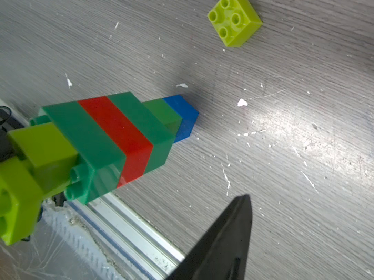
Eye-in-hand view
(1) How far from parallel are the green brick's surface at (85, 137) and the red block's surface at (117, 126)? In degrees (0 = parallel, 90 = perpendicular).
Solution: 1°
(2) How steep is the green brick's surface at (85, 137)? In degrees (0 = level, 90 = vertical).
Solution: 90°
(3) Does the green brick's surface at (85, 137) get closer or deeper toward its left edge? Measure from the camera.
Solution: closer
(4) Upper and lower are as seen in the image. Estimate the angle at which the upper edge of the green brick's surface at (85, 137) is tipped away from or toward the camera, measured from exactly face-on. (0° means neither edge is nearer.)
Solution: 41° away
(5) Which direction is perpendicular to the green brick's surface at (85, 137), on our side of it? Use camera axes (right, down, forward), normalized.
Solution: x=0.32, y=-0.64, z=-0.70
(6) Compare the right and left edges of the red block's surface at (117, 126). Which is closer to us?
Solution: left
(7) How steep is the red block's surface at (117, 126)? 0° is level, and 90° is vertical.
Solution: 89°
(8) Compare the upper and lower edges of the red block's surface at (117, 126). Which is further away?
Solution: upper
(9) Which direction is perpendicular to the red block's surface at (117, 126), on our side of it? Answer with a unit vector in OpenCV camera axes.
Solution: x=0.30, y=-0.63, z=-0.72
